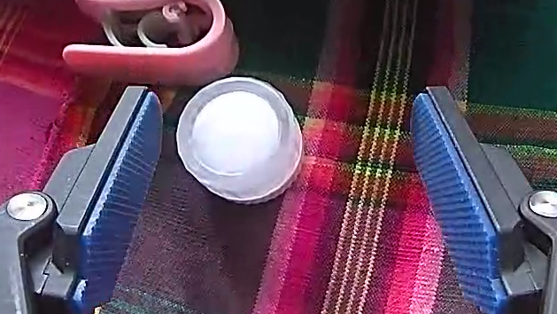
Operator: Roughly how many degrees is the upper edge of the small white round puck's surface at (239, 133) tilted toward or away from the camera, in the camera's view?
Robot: away by 14°
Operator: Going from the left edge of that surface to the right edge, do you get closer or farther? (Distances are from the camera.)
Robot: closer
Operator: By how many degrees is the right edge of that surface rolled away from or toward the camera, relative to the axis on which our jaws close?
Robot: toward by 12°
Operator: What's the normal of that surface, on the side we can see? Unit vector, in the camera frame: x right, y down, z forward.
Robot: [-0.22, -0.19, -0.96]
